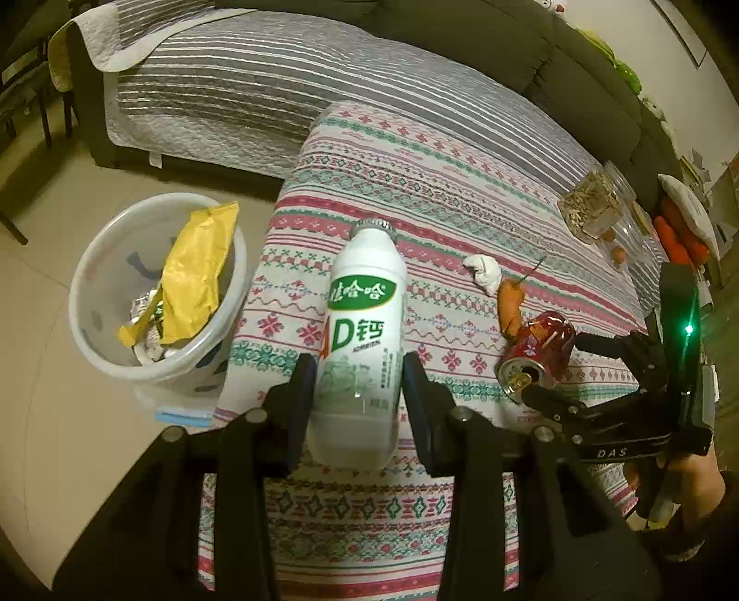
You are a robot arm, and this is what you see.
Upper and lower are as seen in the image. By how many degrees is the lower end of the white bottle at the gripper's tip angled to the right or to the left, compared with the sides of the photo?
5° left.
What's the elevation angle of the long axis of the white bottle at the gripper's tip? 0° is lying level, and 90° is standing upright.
6°.
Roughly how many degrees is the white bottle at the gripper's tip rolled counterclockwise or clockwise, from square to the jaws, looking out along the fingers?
7° CW.
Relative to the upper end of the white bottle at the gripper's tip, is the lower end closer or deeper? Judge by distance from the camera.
Closer.
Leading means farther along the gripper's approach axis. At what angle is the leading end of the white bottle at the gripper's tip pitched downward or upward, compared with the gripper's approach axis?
51° up.
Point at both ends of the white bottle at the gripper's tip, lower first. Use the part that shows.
<350, 468> and <374, 218>
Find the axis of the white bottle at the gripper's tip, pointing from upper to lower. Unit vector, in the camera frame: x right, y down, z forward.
(-0.08, 0.92, -0.38)
